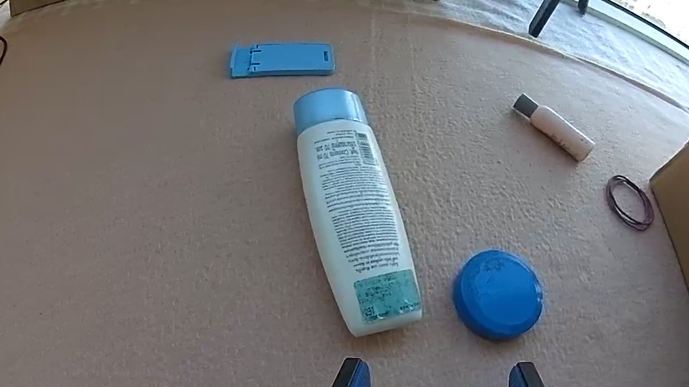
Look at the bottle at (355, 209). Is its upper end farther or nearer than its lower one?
farther

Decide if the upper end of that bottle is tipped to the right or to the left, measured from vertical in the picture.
left

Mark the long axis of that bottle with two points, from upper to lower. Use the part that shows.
(324, 87) and (391, 330)

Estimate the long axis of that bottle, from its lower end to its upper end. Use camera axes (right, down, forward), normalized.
[-0.23, -0.85, 0.47]

